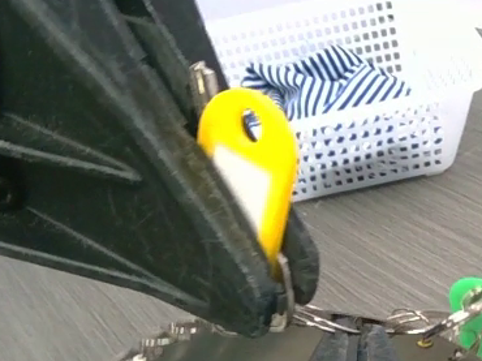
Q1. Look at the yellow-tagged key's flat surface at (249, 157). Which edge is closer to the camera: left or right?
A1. The right edge.

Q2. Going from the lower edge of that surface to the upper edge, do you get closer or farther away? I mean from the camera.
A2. Closer.

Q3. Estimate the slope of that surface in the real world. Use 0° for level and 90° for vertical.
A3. 67 deg.

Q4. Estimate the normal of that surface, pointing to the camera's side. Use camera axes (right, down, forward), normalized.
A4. (-0.70, 0.23, -0.68)

